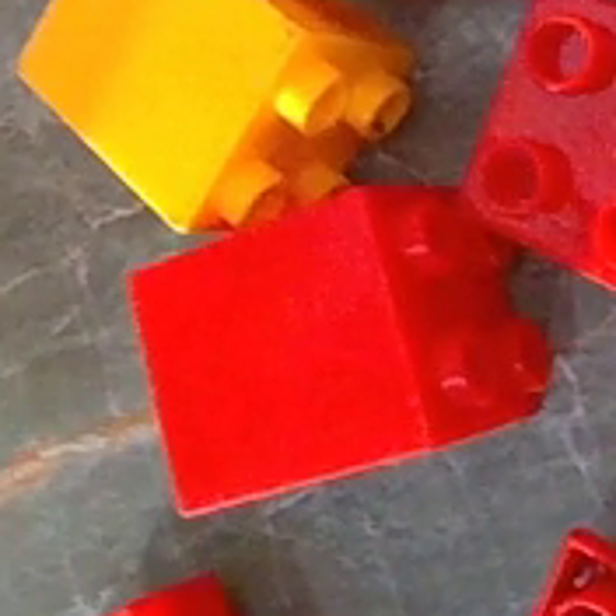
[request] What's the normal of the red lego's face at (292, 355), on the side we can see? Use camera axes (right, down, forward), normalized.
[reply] [-0.53, 0.07, -0.85]
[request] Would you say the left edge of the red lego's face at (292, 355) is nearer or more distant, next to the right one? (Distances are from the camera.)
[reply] More distant.
